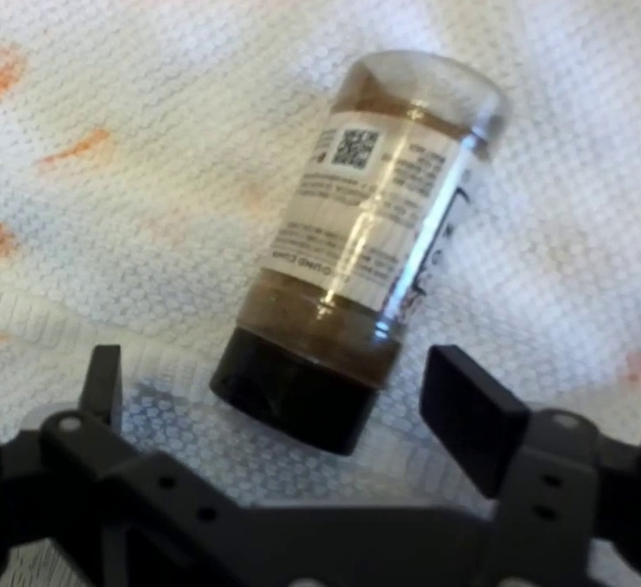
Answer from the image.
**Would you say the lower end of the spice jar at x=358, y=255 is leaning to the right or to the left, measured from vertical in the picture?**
To the left

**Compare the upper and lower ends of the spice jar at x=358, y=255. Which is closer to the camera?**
The lower end

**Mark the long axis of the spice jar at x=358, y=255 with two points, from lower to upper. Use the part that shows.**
x=278, y=428 and x=449, y=59

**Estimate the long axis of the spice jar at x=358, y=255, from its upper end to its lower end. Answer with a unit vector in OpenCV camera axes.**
(-0.40, 0.91, -0.09)

